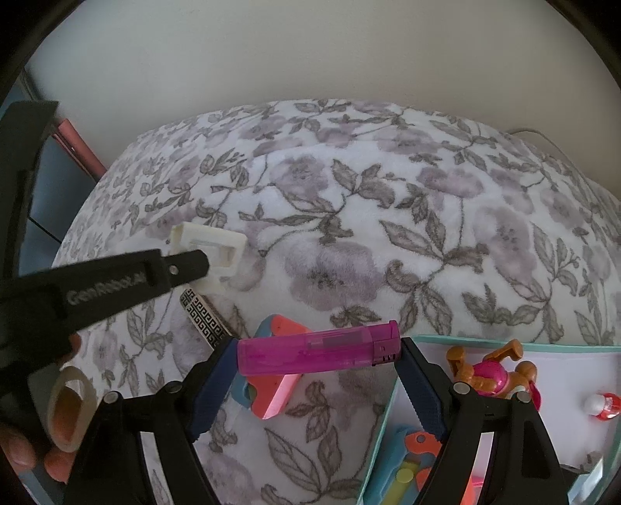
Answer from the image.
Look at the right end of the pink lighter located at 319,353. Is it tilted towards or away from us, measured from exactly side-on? Towards us.
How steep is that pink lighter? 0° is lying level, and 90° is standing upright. 3 degrees.
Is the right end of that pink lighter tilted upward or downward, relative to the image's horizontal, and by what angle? 7 degrees upward.
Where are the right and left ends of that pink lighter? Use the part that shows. 400,340 and 237,359
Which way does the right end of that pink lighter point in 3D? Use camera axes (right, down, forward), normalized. x=0.98, y=-0.16, z=-0.11
